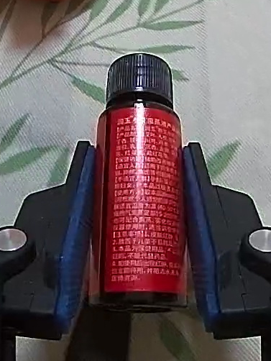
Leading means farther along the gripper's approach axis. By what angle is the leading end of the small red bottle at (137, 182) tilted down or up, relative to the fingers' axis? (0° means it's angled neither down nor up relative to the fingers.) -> 37 degrees up
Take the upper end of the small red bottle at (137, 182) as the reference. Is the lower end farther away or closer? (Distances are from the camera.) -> Closer
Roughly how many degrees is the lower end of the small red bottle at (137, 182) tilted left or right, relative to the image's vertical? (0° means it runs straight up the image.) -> 0 degrees
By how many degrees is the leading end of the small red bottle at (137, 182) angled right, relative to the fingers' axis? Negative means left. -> -1
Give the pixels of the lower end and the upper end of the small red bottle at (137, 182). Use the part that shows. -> (138, 309) and (137, 53)
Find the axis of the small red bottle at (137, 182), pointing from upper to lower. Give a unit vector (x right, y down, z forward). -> (0.00, 0.93, -0.37)
